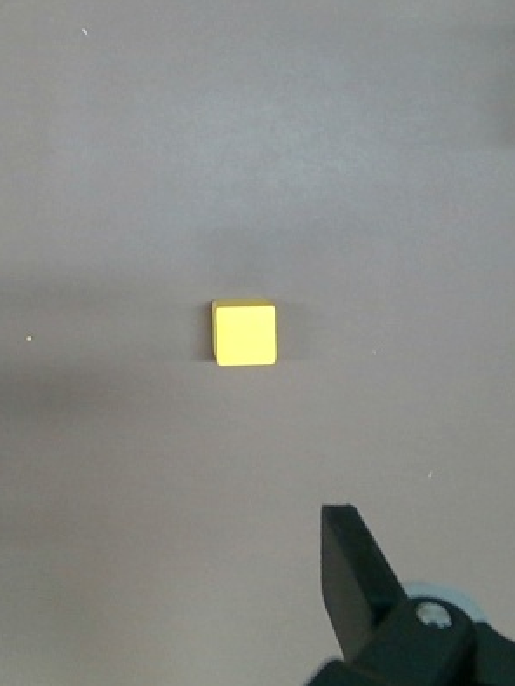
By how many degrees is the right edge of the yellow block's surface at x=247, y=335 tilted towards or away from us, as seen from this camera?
5° away
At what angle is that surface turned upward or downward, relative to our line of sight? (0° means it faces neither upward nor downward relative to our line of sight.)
7° down
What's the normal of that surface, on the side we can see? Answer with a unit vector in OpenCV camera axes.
[0.10, 0.13, -0.99]
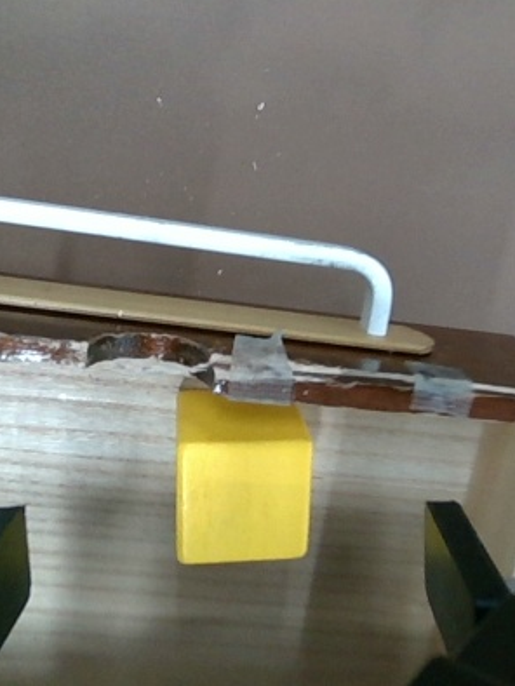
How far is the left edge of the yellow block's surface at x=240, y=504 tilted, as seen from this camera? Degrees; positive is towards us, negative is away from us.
6
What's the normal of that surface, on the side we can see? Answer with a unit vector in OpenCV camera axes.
[0.10, 0.37, -0.92]
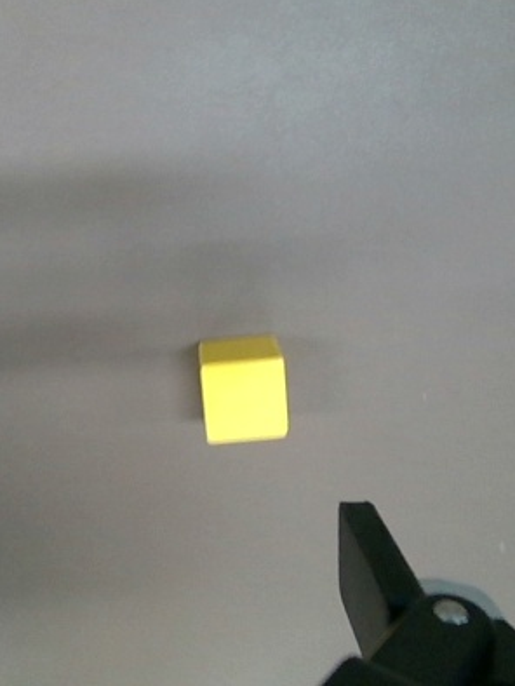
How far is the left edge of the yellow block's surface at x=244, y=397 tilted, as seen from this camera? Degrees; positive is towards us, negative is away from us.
3
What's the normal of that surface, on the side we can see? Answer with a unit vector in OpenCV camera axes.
[0.07, 0.25, -0.97]
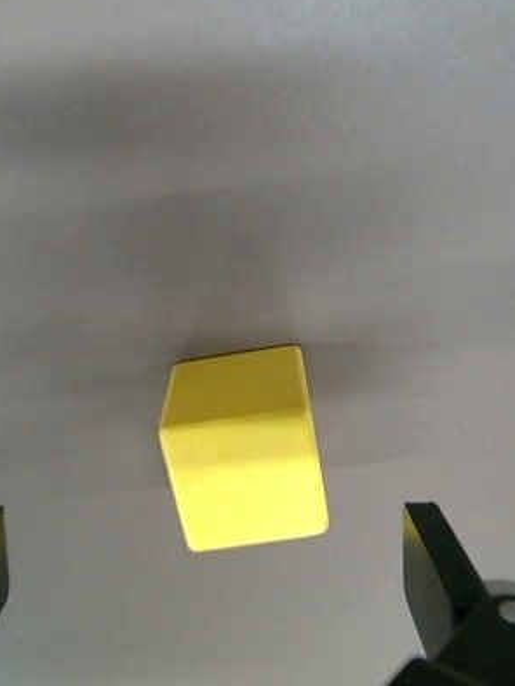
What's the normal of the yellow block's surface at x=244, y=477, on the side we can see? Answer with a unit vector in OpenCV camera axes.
[-0.02, 0.42, -0.91]
